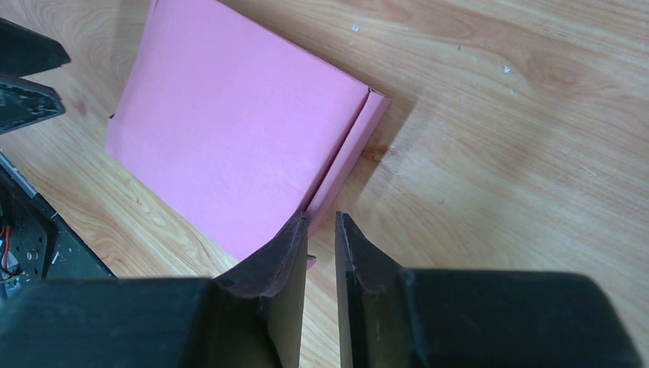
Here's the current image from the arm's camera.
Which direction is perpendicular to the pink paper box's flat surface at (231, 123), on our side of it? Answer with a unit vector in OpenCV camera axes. x=-0.35, y=0.07, z=-0.93
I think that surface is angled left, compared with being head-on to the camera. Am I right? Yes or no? Yes.
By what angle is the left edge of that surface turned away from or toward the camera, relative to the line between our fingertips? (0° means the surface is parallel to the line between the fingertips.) Away by 20 degrees.
